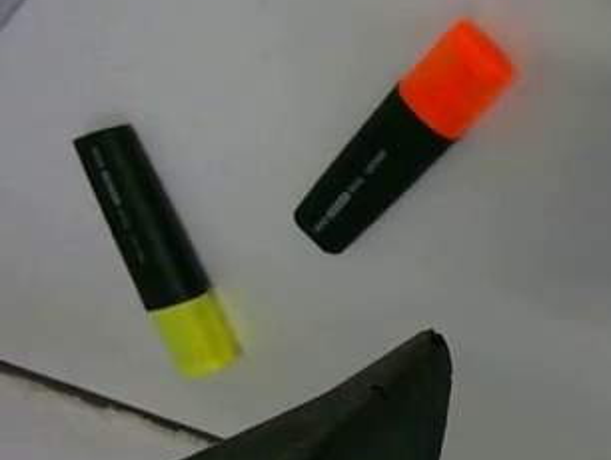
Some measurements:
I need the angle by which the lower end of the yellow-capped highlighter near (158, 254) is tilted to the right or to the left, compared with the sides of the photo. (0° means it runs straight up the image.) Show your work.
Ends: lower (214, 371); upper (98, 130)
Result: to the right by 26°
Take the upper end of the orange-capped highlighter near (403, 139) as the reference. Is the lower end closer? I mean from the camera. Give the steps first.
Ends: lower (309, 238); upper (494, 43)
Axis, upper to lower (right, down, forward): (-0.50, 0.58, 0.64)
Result: no
